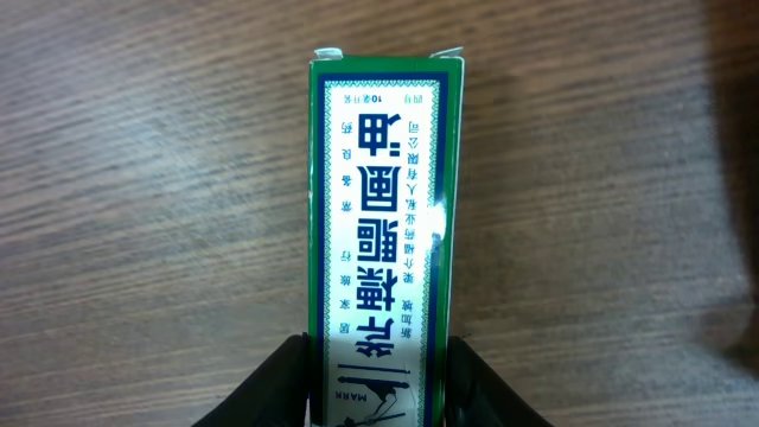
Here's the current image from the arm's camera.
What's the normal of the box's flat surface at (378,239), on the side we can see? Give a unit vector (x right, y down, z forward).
(-0.08, 0.10, -0.99)

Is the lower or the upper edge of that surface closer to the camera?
the upper edge

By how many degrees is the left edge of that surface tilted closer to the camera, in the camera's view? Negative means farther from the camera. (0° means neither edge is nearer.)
-5

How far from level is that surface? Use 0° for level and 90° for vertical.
3°

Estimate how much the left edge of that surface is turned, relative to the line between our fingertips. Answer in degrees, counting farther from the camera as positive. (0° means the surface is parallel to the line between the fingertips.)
5

